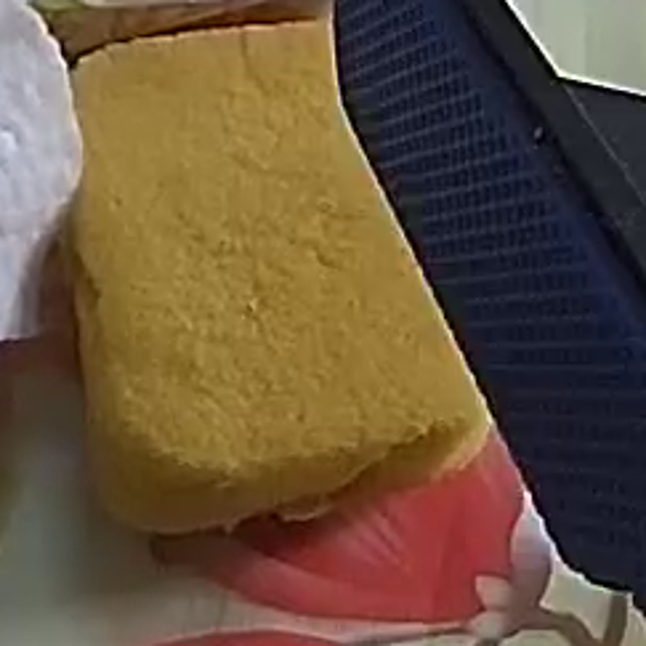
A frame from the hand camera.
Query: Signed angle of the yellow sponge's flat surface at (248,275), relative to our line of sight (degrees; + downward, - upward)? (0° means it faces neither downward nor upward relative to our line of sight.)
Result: -32
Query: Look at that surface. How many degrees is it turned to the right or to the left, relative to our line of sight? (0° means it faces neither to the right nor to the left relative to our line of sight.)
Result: Right by 10°.
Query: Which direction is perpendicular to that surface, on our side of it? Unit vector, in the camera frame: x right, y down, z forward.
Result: x=0.18, y=-0.50, z=-0.84
